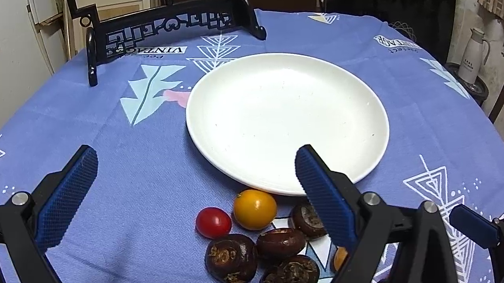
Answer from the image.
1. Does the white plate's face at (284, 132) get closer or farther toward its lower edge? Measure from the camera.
Closer.
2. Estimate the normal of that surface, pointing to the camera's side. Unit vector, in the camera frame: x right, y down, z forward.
(0.06, -0.67, -0.74)
